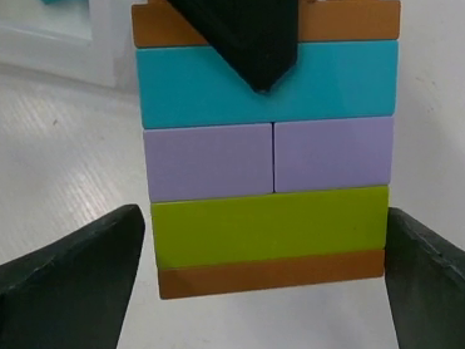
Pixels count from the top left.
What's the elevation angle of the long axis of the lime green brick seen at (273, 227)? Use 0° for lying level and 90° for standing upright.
7°

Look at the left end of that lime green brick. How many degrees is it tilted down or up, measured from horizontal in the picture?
7° down

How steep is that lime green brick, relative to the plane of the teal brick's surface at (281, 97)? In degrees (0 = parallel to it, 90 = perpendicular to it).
0°

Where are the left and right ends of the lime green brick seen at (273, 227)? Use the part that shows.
(153, 242) and (391, 213)

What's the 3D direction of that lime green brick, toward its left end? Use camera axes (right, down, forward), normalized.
(-0.99, 0.10, -0.05)

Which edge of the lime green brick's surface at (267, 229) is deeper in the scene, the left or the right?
right

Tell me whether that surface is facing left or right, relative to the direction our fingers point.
right

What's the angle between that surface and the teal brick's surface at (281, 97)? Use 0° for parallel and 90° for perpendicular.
2°

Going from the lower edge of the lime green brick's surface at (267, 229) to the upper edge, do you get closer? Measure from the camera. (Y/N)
Y

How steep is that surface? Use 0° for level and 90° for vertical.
30°

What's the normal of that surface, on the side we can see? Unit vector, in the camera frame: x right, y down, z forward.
(0.08, 0.38, -0.92)

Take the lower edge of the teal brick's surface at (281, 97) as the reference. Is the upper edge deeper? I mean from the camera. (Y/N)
N

